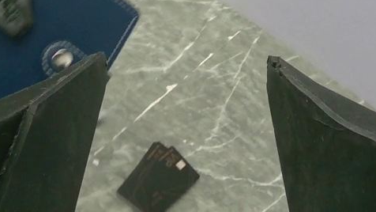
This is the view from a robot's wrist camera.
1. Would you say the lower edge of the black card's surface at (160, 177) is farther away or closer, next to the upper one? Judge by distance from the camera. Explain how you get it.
Normal (right, down, forward): [0.31, -0.56, -0.77]
Result: Closer
